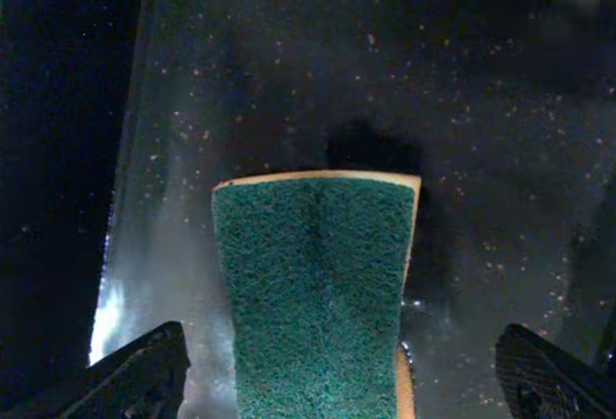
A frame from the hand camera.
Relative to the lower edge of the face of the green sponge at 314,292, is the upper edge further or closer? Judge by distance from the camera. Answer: Closer
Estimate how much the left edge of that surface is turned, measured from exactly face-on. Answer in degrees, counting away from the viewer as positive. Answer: 9
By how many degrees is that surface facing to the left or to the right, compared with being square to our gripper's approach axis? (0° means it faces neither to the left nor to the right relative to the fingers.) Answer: 5 degrees left
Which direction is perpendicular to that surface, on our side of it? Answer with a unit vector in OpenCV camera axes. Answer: (-0.16, 0.12, -0.98)
